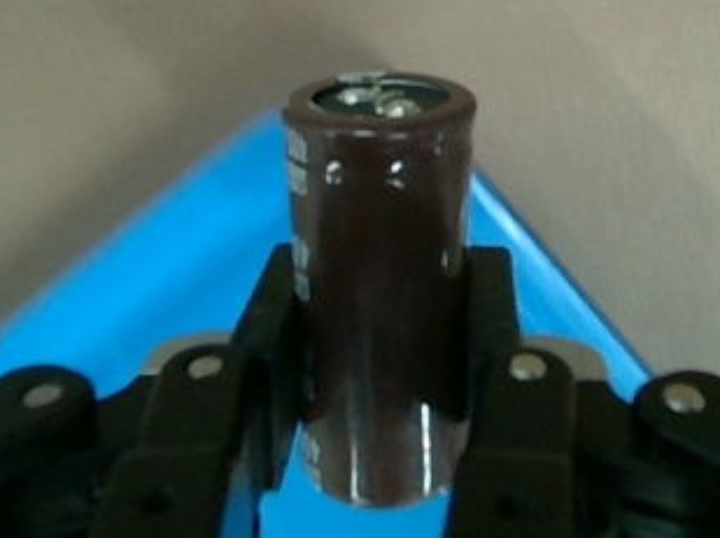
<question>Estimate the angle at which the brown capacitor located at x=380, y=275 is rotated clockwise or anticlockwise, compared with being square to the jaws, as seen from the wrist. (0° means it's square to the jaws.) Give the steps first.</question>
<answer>Ends: lower x=393, y=504; upper x=369, y=73
Axis, upper to lower (right, down, forward): [0.07, 0.89, 0.45]
Fingers: [0.09, -0.38, 0.92]
Result: 1° anticlockwise</answer>
